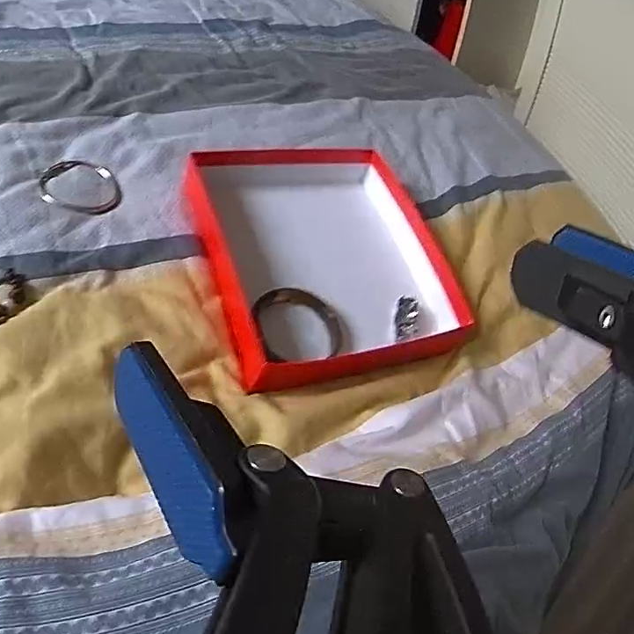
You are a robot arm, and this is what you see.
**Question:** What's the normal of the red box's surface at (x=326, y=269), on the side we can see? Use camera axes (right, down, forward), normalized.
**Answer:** [0.39, -0.58, -0.72]

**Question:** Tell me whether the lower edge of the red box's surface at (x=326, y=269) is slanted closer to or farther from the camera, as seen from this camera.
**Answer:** Closer.

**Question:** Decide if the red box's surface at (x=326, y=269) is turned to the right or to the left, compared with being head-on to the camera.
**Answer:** Right.

